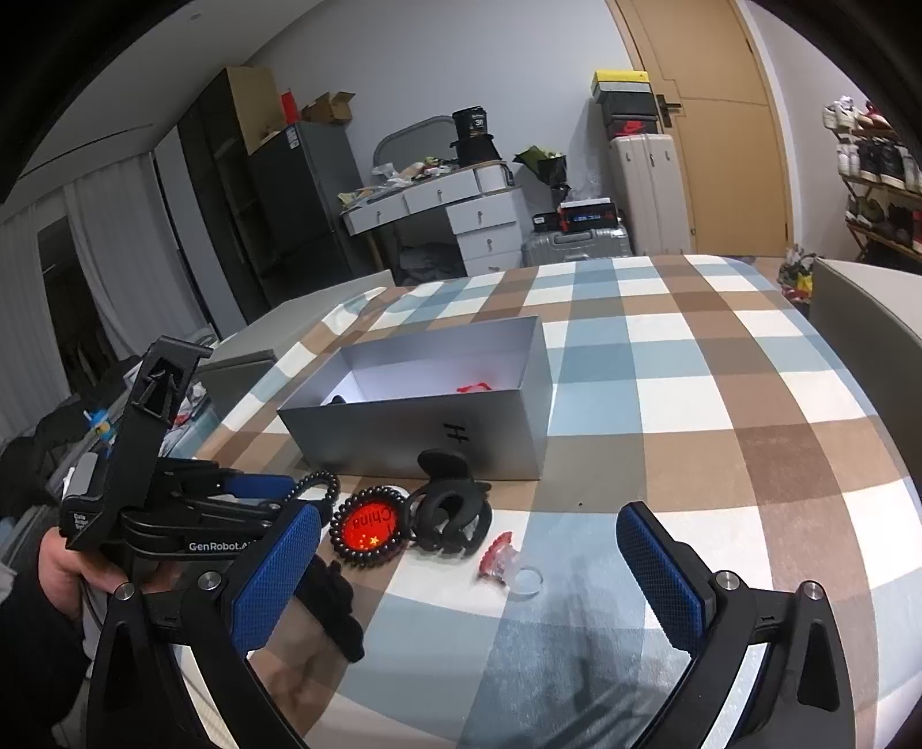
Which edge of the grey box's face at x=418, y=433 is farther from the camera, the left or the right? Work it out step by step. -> Normal (right, down, forward): (-0.28, 0.52, -0.81)
Result: Left.
